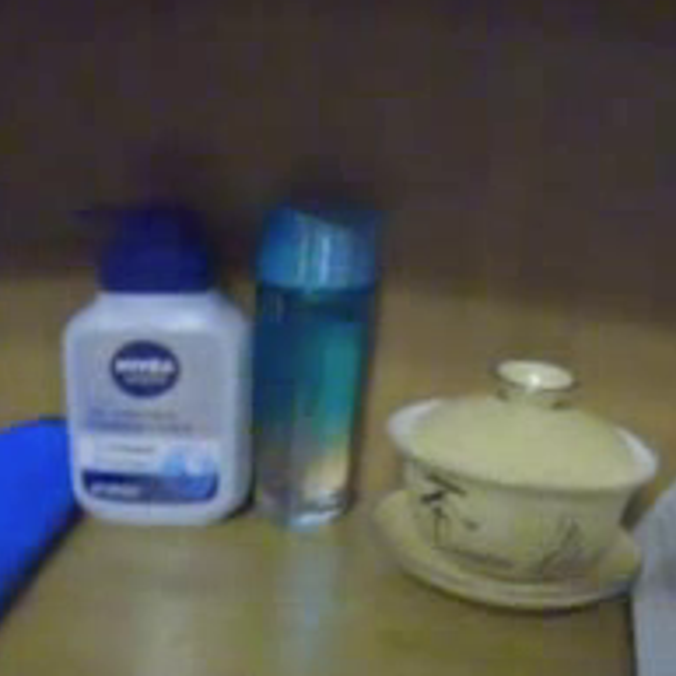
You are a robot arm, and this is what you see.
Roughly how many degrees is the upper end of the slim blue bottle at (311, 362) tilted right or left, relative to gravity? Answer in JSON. {"direction": "left", "degrees": 1}
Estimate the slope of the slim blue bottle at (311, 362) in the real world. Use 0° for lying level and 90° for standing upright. 87 deg
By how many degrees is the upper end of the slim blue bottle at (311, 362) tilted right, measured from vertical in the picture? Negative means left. 2
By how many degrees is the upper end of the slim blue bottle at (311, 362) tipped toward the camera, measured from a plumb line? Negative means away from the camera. 3
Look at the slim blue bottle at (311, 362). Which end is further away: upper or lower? lower
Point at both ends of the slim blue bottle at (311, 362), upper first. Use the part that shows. (318, 201) and (305, 527)
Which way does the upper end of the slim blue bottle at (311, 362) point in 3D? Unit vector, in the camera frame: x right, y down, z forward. x=0.04, y=-0.94, z=-0.33
